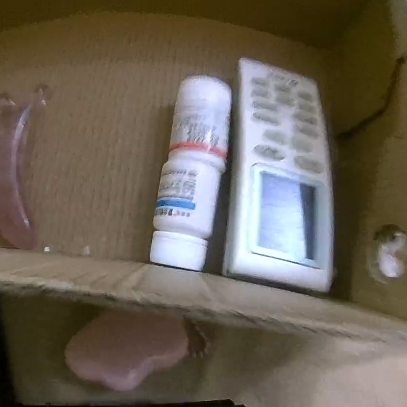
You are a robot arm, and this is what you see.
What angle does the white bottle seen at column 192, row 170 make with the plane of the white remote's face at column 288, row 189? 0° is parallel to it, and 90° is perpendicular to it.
7°
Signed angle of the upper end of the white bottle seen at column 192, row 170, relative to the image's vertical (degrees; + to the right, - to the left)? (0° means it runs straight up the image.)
9
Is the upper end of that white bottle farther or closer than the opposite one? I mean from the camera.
Farther
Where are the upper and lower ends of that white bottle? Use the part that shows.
column 206, row 76 and column 175, row 266
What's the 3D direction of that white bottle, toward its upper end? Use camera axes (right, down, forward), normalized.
x=0.17, y=-0.96, z=0.24
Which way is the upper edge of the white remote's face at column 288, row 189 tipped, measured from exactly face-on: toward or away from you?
Away
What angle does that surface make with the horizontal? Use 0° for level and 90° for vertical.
11°
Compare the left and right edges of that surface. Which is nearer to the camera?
Left
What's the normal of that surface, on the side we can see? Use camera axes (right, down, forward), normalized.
x=0.15, y=-0.34, z=-0.93
